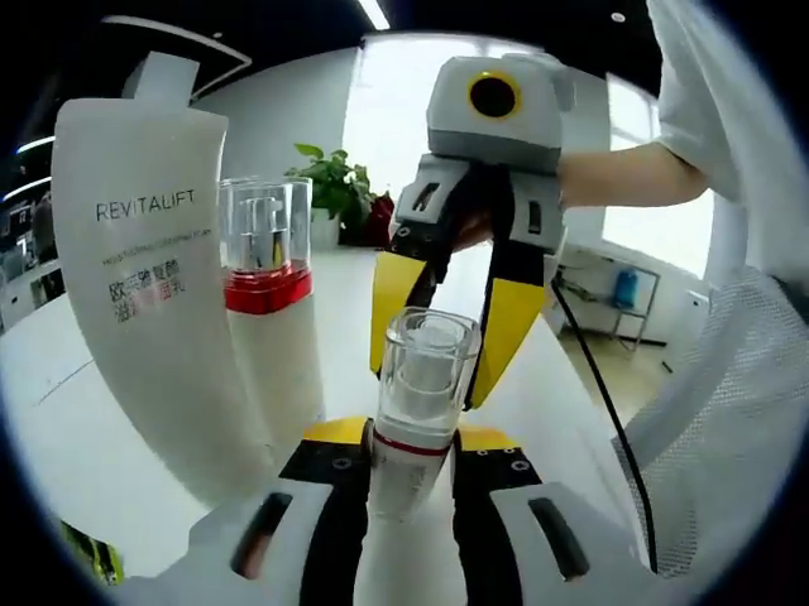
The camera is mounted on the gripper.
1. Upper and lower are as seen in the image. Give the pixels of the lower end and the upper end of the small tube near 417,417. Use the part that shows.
392,520 and 438,311
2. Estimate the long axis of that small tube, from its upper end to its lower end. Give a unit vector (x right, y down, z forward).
x=-0.15, y=0.97, z=0.20
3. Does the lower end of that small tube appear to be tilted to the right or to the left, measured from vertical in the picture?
To the left.
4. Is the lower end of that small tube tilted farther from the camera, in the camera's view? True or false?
True.
